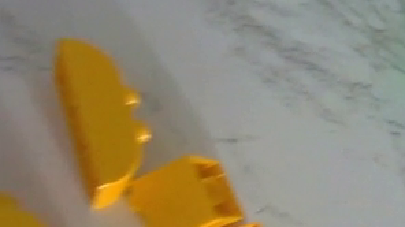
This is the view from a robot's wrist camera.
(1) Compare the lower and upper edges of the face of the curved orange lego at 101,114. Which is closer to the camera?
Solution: the lower edge
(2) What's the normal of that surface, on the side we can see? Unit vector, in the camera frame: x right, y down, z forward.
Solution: (0.21, -0.42, -0.88)
